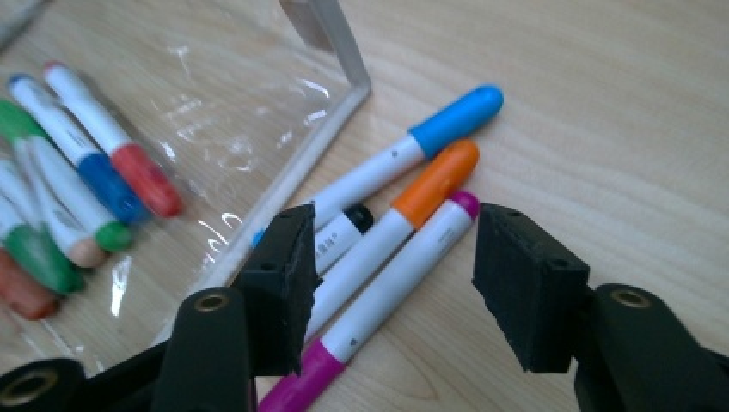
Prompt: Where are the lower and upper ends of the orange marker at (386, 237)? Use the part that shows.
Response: (296, 330) and (475, 144)

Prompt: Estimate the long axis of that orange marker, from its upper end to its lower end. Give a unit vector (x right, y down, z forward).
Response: (-0.70, 0.71, -0.09)

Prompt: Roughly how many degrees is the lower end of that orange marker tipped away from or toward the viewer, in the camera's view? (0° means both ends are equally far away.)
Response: toward by 5 deg

